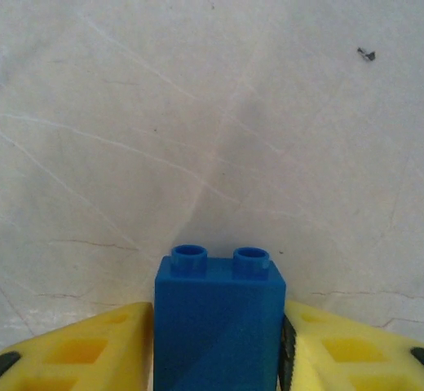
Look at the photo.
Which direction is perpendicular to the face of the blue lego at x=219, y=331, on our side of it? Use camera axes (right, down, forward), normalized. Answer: (0.00, 0.13, -0.99)
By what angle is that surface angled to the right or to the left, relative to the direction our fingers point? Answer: 0°
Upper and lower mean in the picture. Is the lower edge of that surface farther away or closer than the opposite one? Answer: farther away
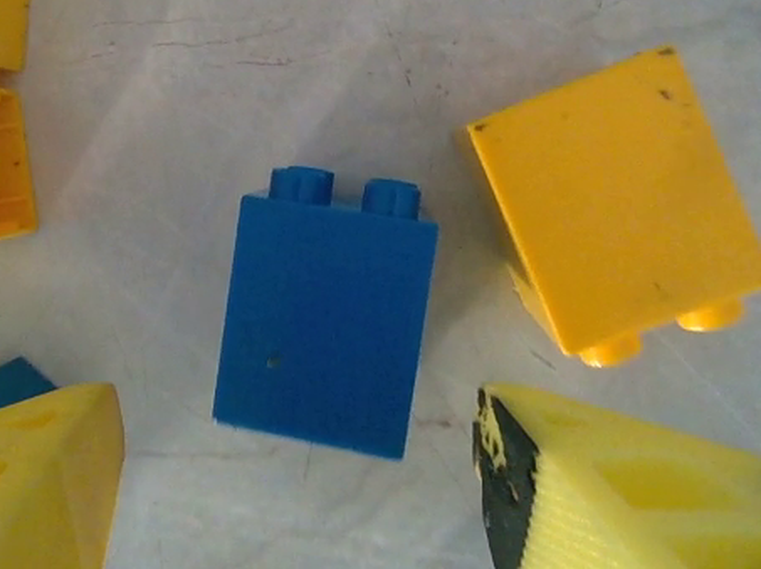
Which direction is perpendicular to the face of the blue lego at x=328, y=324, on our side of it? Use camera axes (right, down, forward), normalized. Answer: (-0.02, 0.18, -0.98)
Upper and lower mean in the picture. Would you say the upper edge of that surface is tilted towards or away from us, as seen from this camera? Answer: towards us
